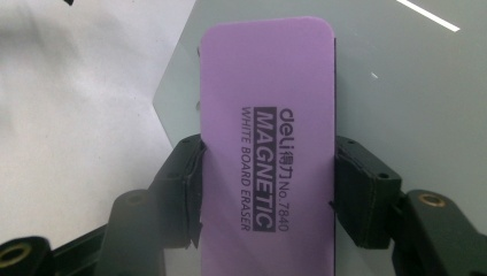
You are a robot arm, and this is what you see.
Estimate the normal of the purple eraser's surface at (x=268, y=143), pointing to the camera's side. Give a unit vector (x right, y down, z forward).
x=-0.19, y=-0.03, z=-0.98
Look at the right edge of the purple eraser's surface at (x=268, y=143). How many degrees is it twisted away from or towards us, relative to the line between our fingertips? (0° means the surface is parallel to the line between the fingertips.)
Towards by 11°.
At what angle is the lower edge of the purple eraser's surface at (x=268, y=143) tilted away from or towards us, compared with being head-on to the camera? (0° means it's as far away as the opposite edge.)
Towards by 1°.
